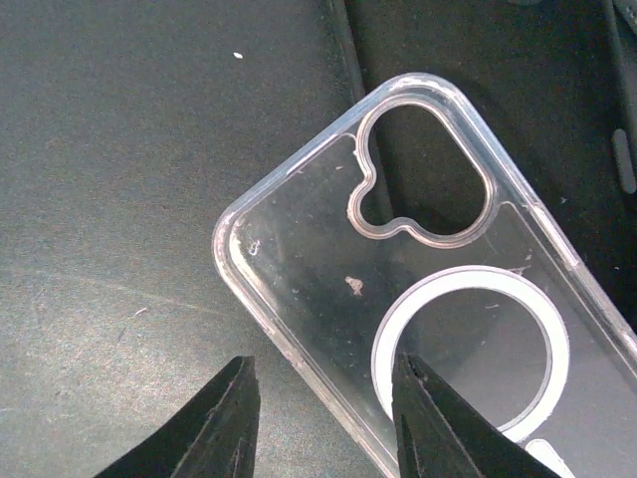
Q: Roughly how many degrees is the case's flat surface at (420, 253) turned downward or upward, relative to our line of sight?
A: 6° down.
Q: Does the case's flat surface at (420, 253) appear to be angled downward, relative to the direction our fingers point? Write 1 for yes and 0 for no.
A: 0
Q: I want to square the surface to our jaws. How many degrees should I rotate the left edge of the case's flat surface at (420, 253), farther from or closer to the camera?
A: Turn it 2° closer to the camera.
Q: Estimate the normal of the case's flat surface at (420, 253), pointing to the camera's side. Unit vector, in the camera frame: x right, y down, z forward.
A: [-0.04, 0.06, -1.00]
